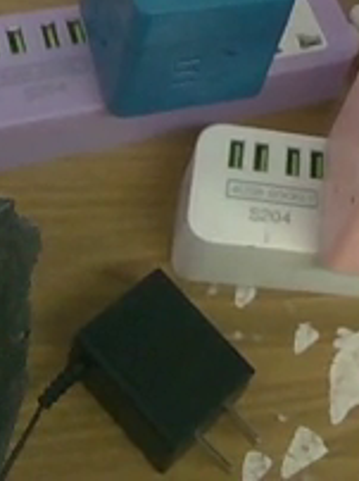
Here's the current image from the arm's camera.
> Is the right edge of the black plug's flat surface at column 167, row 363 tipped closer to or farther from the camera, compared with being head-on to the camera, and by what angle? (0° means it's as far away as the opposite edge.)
farther by 7°
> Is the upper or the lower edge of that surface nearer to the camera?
lower
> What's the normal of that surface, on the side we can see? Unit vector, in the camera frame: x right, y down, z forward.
[0.13, -0.43, -0.89]
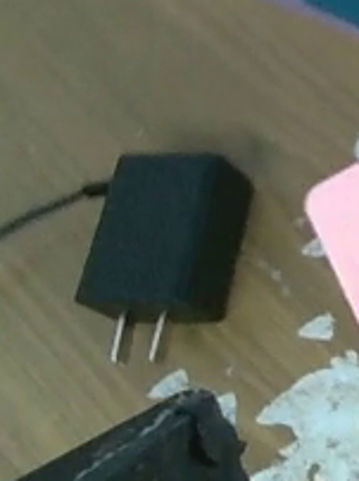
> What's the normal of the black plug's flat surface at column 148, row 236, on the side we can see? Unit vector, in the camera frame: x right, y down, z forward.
[-0.48, -0.35, -0.81]
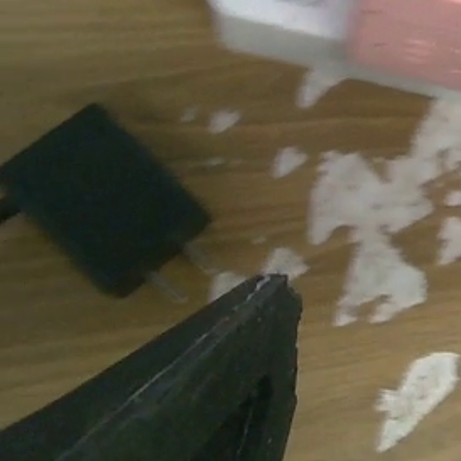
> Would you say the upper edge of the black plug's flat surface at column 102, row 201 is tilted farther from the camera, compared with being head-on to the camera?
yes
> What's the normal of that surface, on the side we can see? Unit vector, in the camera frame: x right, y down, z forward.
[-0.08, -0.16, -0.98]
